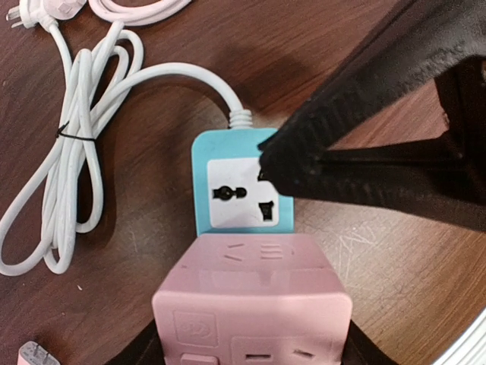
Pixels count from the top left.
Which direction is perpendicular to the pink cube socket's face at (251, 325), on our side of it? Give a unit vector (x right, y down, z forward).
(-0.06, 0.07, -1.00)
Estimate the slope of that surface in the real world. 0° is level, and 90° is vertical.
5°
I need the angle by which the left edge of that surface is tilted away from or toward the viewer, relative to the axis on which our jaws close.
away by 1°
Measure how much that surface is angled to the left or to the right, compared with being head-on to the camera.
left by 2°
